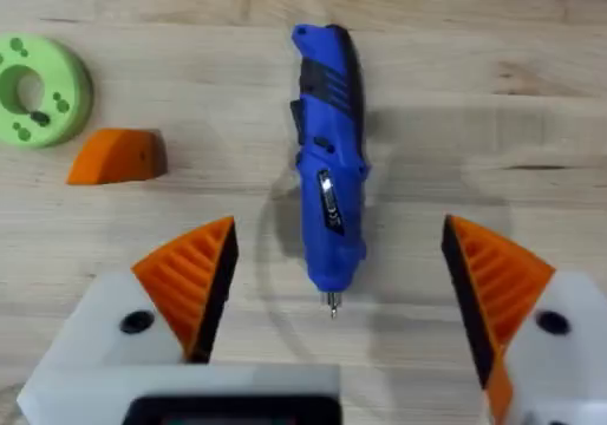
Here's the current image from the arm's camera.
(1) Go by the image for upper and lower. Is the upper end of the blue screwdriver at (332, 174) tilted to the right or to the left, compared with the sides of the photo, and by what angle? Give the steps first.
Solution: Ends: upper (330, 24); lower (333, 317)
Result: to the left by 1 degree
